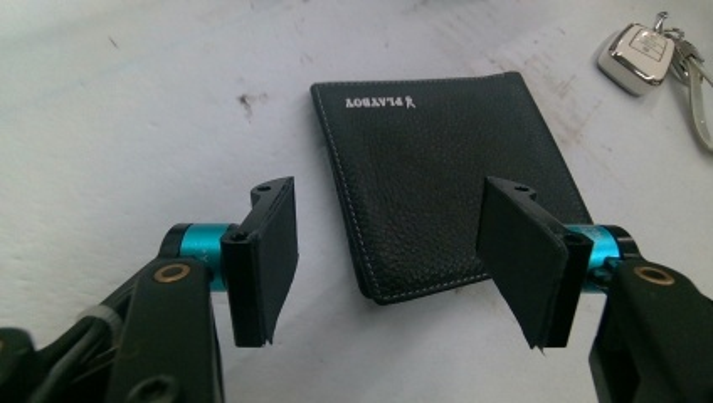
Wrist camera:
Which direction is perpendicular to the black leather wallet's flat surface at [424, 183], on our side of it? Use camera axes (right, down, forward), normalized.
(0.24, -0.34, -0.91)

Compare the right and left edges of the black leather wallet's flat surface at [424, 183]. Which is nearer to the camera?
left

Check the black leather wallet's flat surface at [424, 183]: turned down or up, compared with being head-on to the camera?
up

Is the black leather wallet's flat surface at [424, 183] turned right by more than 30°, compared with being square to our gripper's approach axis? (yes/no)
no

